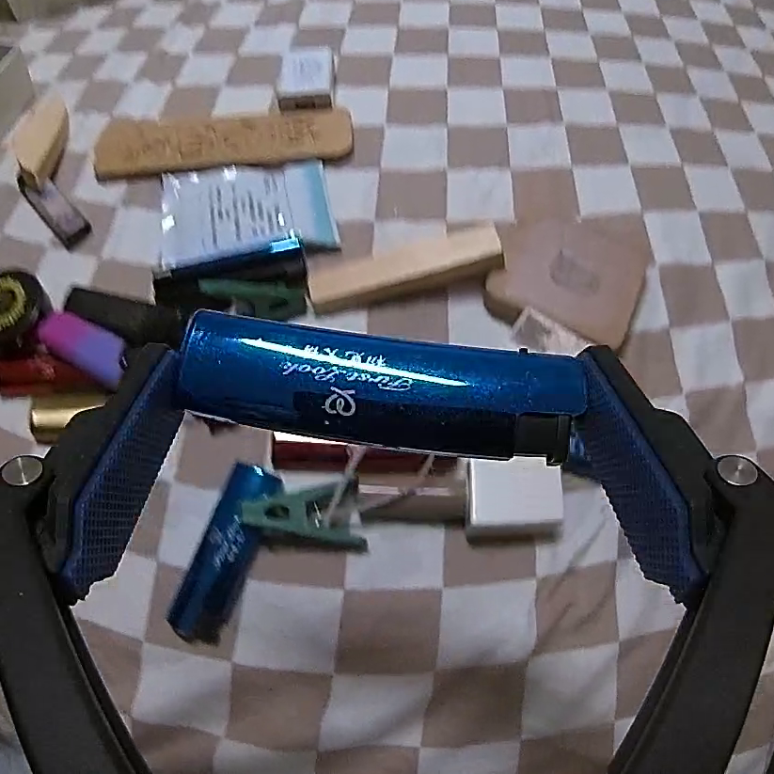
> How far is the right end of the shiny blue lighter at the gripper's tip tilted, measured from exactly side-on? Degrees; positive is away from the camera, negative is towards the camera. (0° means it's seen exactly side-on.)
1
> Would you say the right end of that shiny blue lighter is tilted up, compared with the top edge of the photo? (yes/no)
No.
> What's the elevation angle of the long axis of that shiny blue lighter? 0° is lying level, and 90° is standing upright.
5°.
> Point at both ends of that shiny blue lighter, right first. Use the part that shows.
(584, 415) and (179, 353)
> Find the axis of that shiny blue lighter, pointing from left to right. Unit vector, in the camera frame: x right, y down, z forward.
[0.99, 0.15, 0.02]
